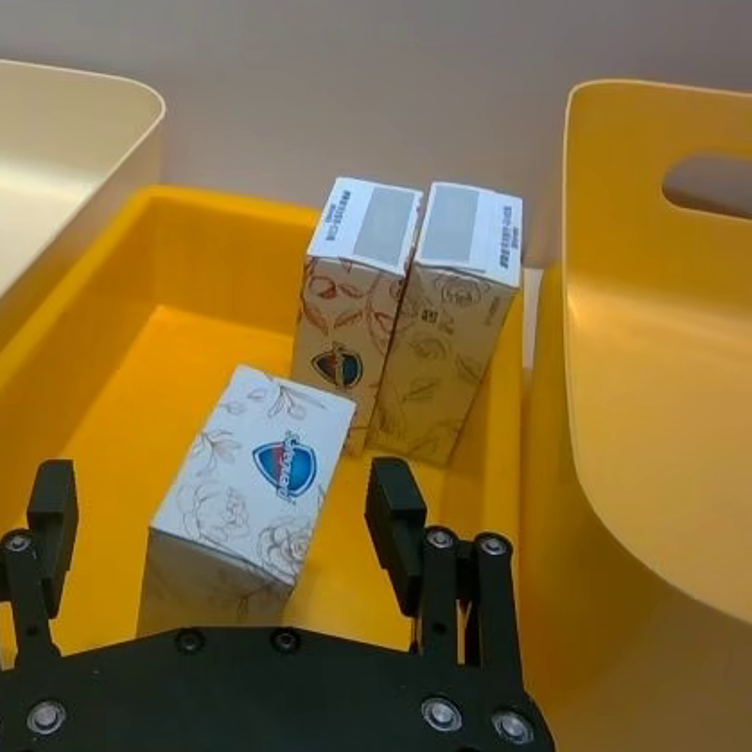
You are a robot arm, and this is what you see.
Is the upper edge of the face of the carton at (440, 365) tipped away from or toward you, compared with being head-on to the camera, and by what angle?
toward me by 42°
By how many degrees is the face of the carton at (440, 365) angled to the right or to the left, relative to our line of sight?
to the left by 8°
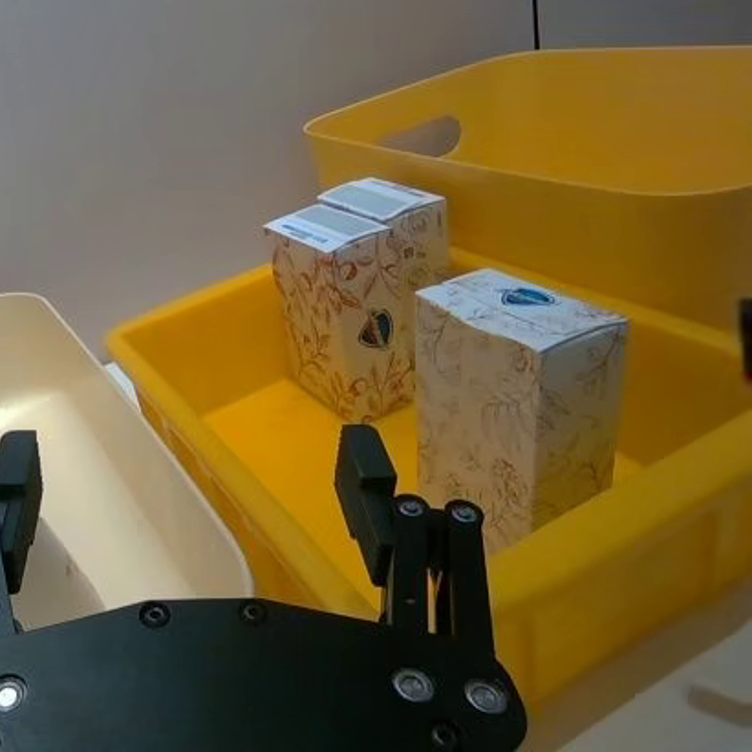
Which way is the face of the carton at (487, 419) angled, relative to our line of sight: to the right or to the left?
to the left
